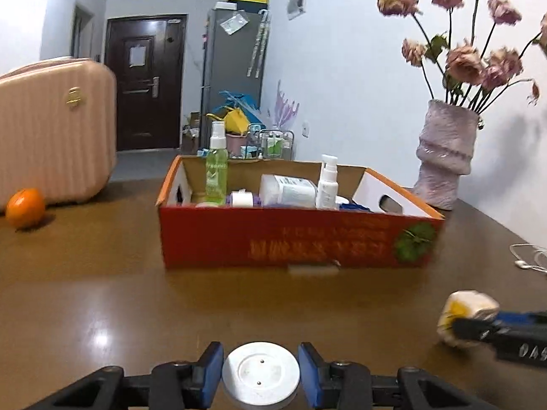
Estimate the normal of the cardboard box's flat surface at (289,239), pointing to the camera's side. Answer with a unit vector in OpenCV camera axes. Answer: x=0.16, y=0.41, z=-0.90
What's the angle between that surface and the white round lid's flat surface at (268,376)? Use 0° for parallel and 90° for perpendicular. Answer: 83°
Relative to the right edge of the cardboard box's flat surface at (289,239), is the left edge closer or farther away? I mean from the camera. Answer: Closer
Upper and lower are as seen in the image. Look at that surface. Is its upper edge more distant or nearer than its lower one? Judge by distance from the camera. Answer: Nearer
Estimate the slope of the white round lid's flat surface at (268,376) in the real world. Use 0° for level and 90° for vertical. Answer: 11°
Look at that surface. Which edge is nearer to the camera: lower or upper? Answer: Lower
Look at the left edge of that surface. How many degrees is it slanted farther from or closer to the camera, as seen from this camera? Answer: 3° closer
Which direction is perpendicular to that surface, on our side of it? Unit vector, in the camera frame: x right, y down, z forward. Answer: x=0.06, y=-0.85, z=-0.52
